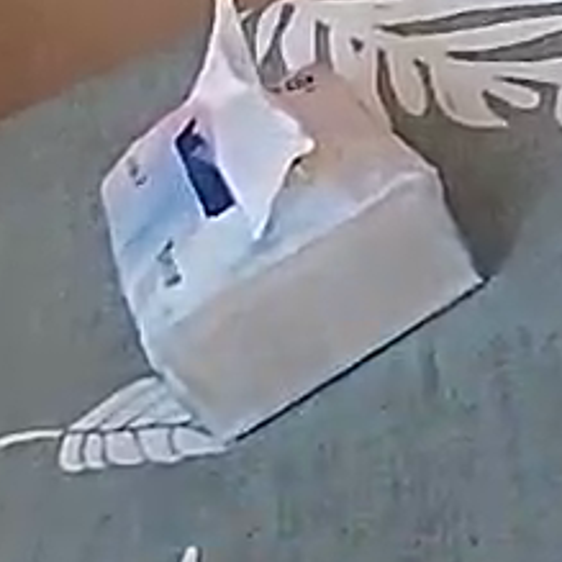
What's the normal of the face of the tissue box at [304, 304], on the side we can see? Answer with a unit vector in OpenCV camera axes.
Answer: x=0.16, y=0.33, z=-0.93
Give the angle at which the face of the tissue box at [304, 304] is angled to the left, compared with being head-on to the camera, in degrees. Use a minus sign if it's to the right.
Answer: -11
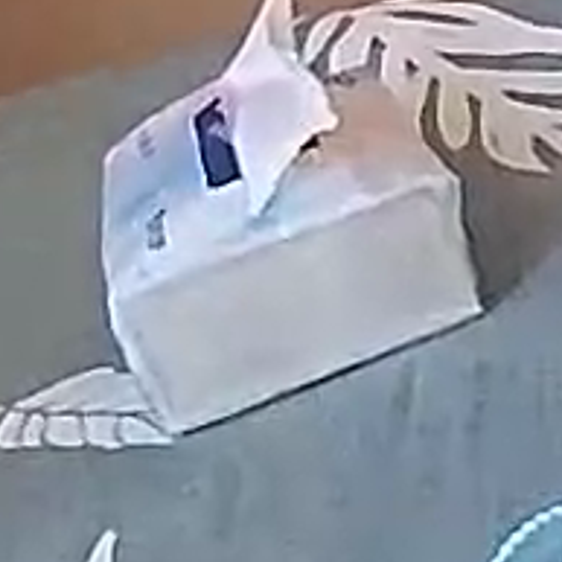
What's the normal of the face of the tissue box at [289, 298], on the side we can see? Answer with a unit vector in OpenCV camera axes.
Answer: x=0.08, y=0.28, z=-0.96
